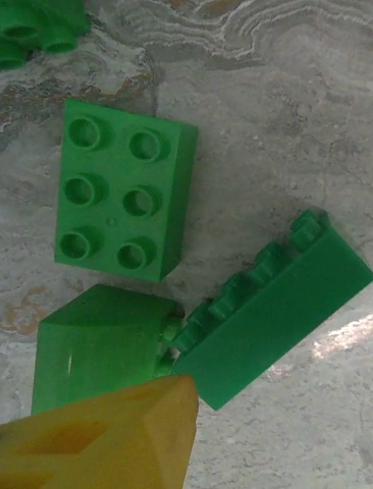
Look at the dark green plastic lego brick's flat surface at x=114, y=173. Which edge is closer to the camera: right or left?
right
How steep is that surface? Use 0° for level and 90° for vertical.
1°
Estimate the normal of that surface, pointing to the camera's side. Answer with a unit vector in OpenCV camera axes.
[-0.28, 0.23, -0.93]
